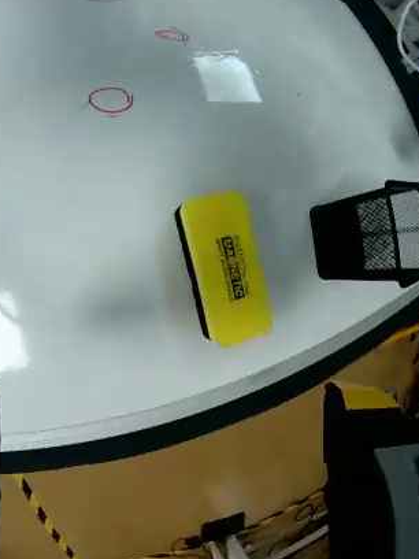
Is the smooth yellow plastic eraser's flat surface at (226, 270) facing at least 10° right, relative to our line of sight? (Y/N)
Y
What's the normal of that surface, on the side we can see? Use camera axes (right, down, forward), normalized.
[0.32, 0.03, -0.95]
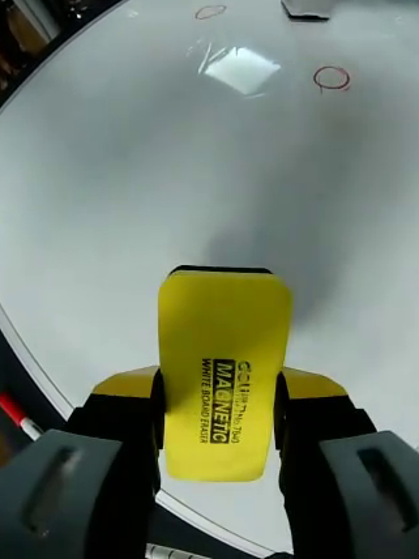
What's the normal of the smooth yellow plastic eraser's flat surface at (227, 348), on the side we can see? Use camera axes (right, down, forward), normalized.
[-0.01, -0.01, -1.00]
